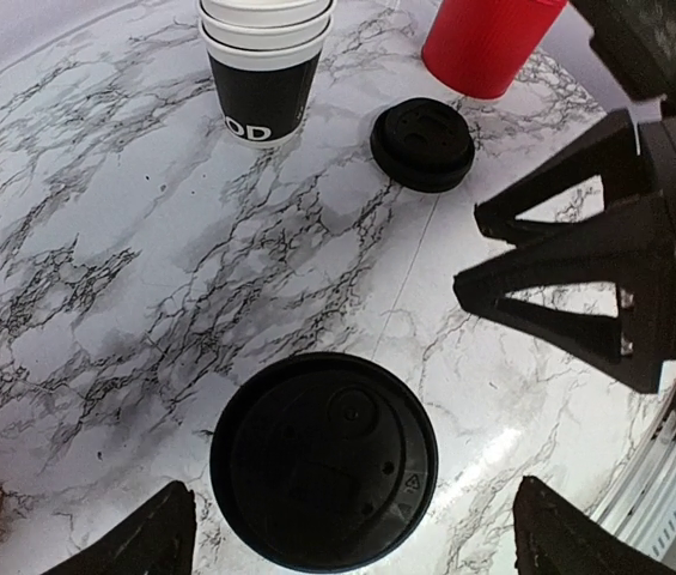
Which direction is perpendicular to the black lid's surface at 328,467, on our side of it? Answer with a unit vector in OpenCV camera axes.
(0.15, -0.36, -0.92)
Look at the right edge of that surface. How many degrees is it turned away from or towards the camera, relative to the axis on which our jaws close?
Away from the camera by 11 degrees
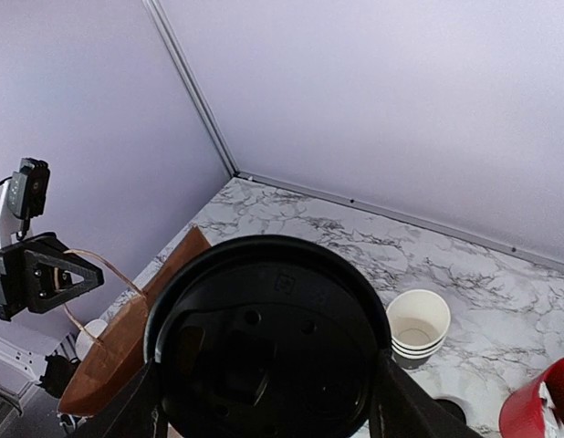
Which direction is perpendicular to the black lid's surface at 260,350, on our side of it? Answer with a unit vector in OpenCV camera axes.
(0.05, -0.22, -0.97)
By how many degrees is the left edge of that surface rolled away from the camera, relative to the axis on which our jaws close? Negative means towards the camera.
0
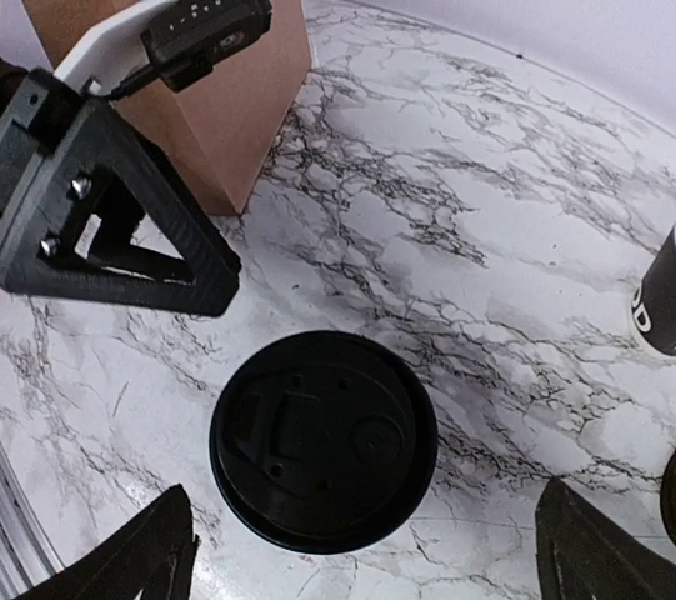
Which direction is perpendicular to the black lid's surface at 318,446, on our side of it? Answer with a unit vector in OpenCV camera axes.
(-0.07, -0.49, -0.87)
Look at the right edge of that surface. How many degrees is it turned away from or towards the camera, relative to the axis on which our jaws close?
Towards the camera by 1 degree
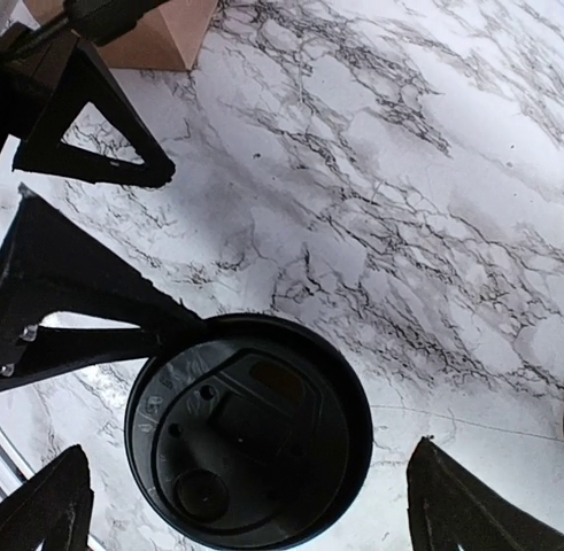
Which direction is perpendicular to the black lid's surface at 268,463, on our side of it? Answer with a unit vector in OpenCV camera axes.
(-0.11, -0.19, -0.98)
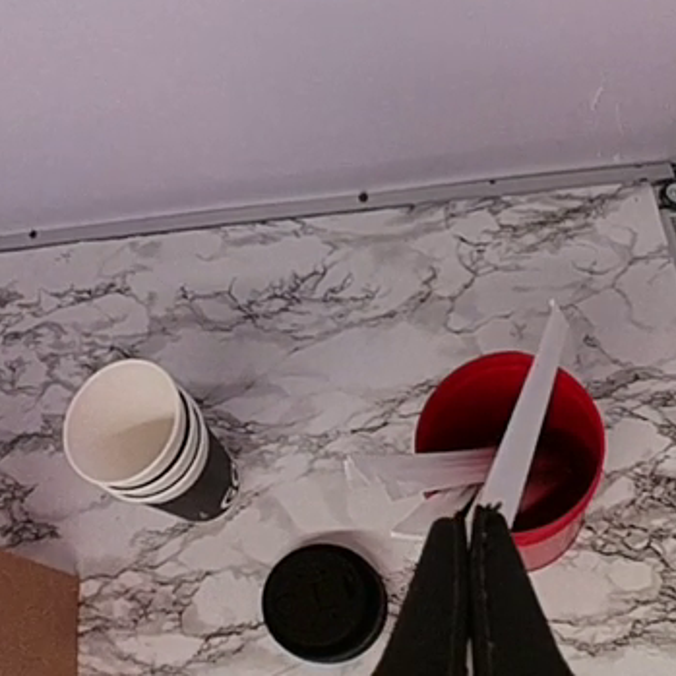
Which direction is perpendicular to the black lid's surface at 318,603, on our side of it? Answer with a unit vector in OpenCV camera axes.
(-0.29, -0.54, -0.79)
